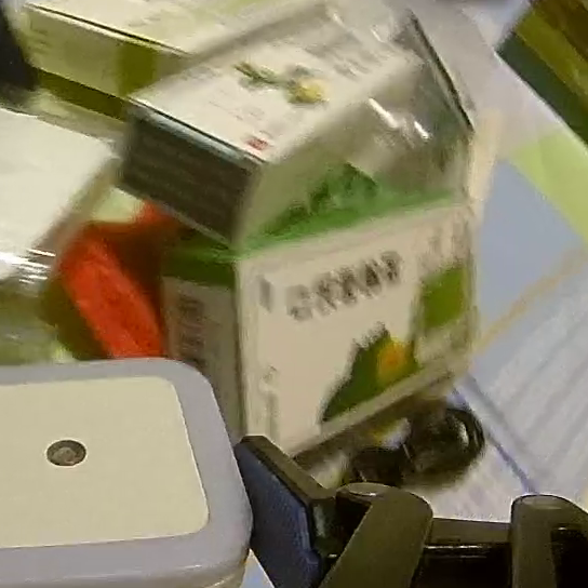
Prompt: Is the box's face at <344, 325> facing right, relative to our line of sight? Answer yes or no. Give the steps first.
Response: Normal (right, down, forward): x=0.74, y=0.11, z=-0.66
Result: Yes.

